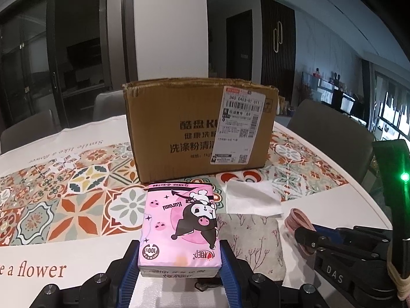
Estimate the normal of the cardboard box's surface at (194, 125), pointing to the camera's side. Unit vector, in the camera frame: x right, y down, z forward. (0.32, 0.46, -0.83)
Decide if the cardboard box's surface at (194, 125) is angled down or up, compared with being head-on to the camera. Down
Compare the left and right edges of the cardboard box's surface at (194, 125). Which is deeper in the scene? The right edge
